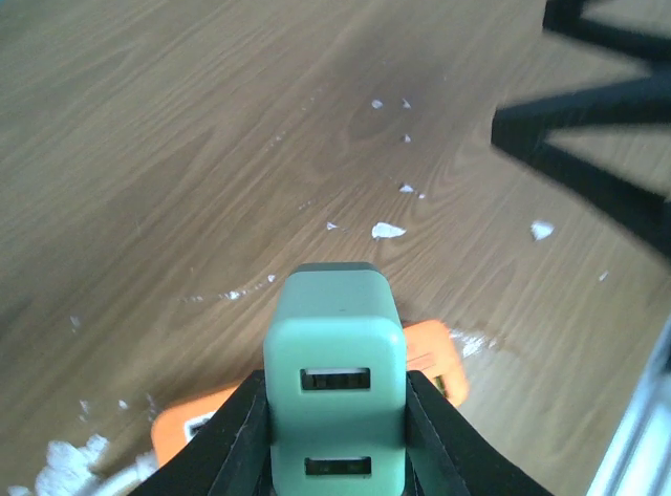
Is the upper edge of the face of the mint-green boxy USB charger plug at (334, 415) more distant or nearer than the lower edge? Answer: Nearer.
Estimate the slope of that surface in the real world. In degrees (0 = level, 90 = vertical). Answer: 26 degrees.
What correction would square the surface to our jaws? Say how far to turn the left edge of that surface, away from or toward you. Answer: 0 degrees.
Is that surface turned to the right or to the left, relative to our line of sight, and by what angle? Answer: 0 degrees.
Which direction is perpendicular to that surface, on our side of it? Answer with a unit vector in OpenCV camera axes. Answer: (0.00, 0.16, -0.99)
